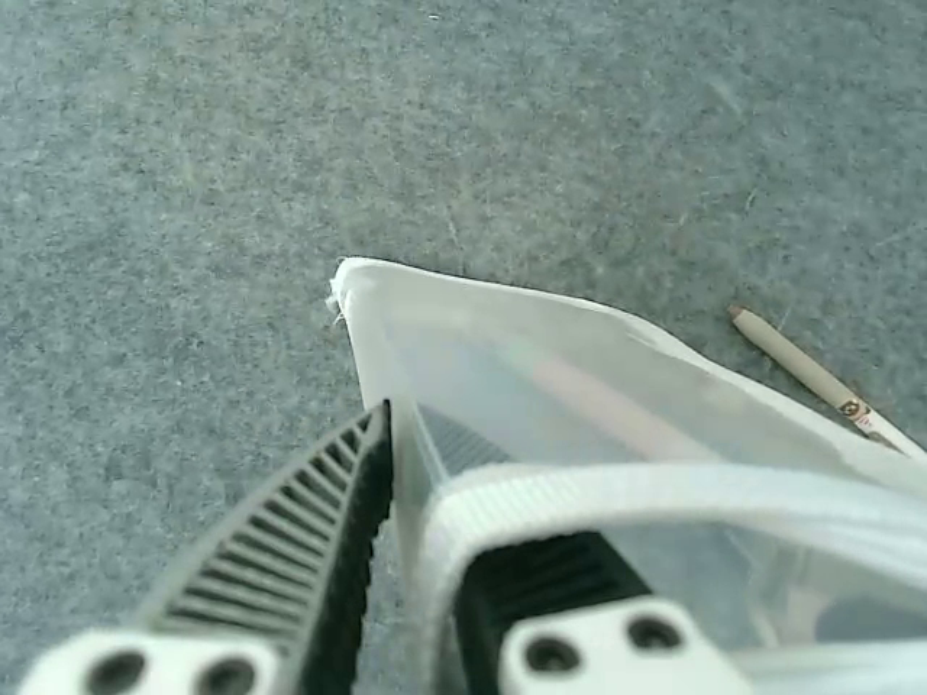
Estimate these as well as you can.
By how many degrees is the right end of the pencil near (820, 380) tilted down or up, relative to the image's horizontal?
Down by 39°.

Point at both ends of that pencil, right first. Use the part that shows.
(921, 462) and (729, 308)

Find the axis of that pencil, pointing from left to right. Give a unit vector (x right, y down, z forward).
(0.77, 0.64, -0.07)

